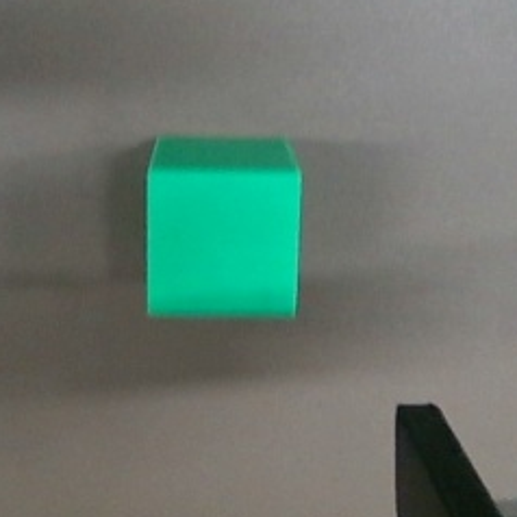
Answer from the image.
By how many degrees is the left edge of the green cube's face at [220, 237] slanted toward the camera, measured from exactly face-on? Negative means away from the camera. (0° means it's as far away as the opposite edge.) 0
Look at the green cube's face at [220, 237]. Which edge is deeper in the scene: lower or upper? lower
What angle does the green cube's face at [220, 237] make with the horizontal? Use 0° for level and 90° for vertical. 4 degrees
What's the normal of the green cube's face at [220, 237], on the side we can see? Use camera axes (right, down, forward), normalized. [0.05, 0.31, -0.95]
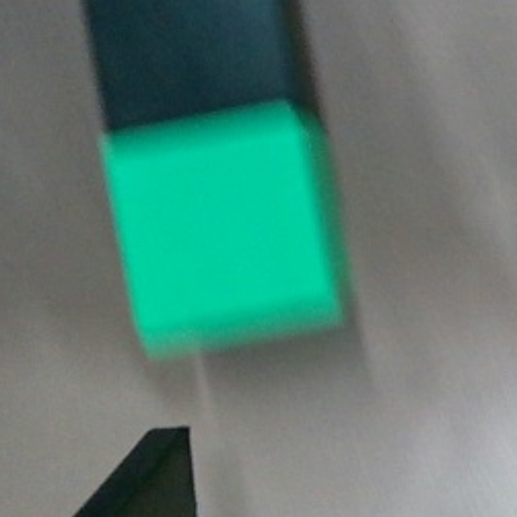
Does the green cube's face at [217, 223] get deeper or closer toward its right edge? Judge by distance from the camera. closer
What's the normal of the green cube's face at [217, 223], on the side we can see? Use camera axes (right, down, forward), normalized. [-0.21, 0.11, -0.97]
